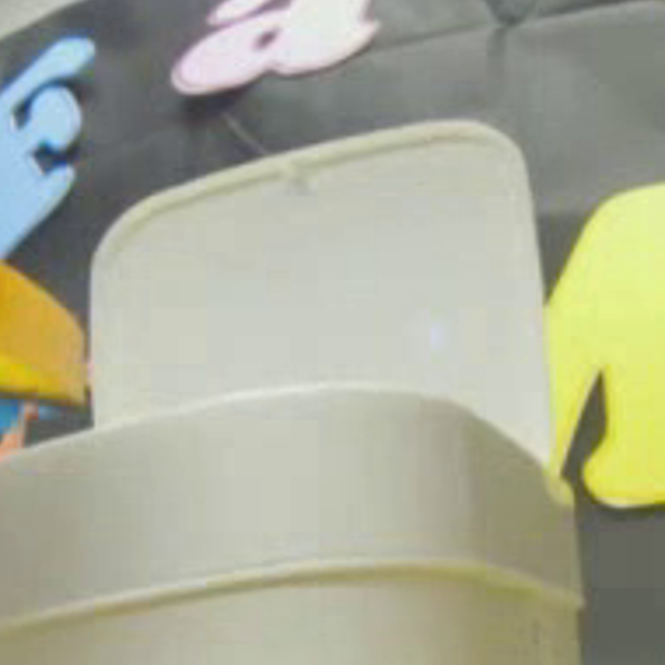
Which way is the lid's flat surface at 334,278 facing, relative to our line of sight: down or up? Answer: up
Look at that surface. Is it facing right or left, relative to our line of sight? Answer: left
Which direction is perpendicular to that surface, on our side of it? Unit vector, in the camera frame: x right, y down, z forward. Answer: (-0.39, -0.25, -0.88)
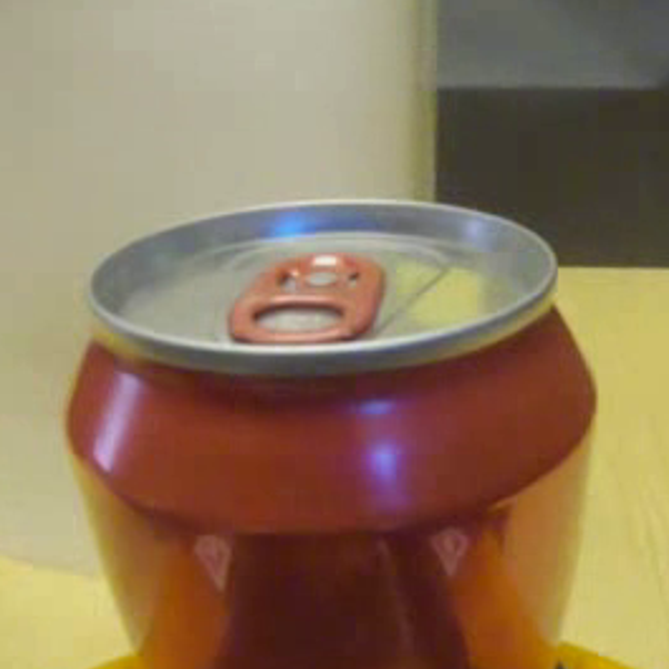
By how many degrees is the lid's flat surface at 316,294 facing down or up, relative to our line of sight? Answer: 67 deg up
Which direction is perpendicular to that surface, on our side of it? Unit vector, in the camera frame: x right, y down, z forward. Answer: (-0.06, -0.89, -0.45)
